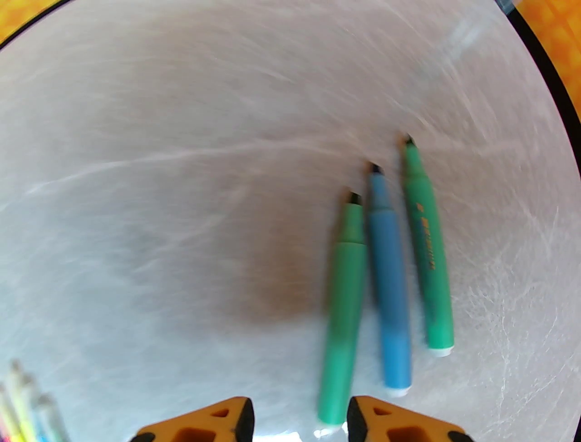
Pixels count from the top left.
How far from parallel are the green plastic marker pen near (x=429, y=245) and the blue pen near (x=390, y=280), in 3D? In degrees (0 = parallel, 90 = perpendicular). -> 2°
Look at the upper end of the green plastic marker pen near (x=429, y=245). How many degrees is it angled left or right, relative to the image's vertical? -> left by 9°
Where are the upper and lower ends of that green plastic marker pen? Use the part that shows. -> (x=404, y=136) and (x=440, y=356)
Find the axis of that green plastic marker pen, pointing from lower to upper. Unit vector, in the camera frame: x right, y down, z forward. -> x=-0.14, y=-0.97, z=0.18
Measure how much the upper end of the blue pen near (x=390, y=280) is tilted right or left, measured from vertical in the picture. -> left by 7°
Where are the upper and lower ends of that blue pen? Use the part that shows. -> (x=371, y=164) and (x=398, y=396)
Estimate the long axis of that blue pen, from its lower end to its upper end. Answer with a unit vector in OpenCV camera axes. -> x=-0.11, y=-0.97, z=0.20
